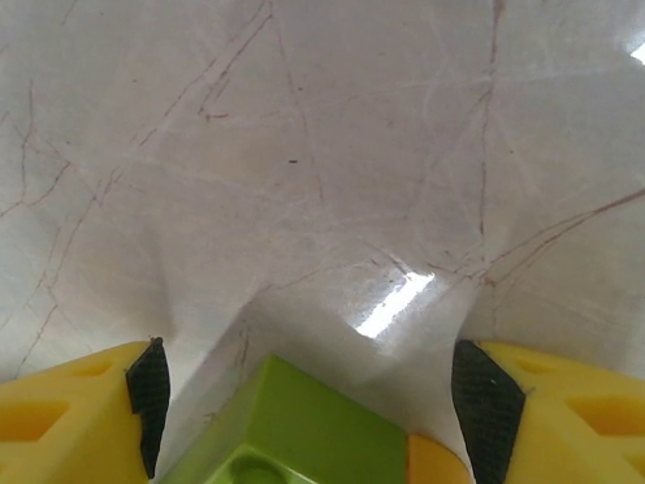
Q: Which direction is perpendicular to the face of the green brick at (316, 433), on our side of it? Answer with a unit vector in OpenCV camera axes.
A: x=0.51, y=-0.67, z=-0.55
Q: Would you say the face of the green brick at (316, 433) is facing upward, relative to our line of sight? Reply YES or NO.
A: YES
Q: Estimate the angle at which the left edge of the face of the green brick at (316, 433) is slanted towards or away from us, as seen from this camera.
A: Towards by 34°.
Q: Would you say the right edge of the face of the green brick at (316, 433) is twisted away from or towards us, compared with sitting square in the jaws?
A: Away.
